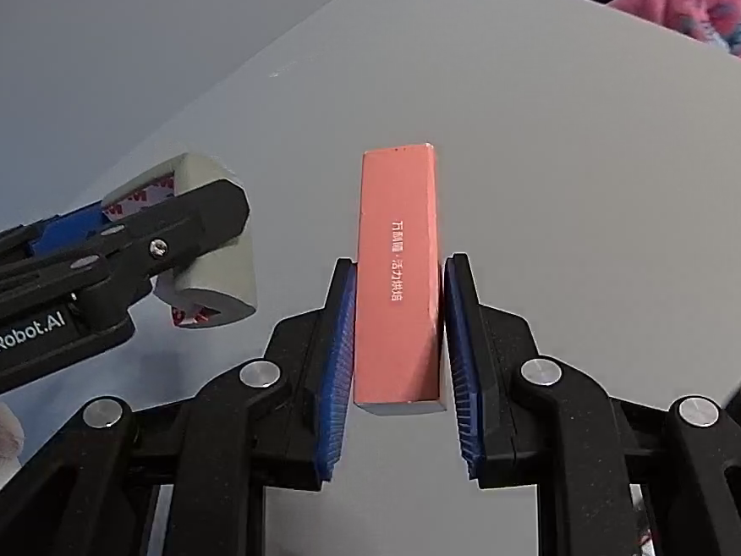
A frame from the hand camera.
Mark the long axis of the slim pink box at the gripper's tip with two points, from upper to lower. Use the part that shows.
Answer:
(399, 143) and (394, 414)
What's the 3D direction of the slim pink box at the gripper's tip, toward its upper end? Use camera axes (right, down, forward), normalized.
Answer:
(0.04, -0.92, 0.38)
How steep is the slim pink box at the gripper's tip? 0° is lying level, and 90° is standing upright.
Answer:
7°
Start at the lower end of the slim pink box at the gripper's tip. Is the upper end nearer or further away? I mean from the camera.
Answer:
further away
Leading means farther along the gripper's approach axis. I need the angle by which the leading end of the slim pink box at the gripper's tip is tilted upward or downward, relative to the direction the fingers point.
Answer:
up by 38°
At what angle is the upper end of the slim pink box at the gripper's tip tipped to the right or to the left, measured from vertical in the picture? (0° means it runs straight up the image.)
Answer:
right by 1°
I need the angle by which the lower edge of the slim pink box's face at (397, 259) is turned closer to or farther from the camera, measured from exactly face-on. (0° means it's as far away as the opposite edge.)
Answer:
closer by 24°
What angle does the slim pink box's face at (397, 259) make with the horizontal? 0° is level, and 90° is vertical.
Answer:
12°
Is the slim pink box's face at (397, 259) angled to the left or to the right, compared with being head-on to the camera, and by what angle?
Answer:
left by 13°
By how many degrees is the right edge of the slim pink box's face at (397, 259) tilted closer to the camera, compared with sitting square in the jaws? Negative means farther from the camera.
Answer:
11
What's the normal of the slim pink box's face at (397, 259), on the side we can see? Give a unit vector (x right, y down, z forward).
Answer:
(-0.25, -0.37, -0.90)
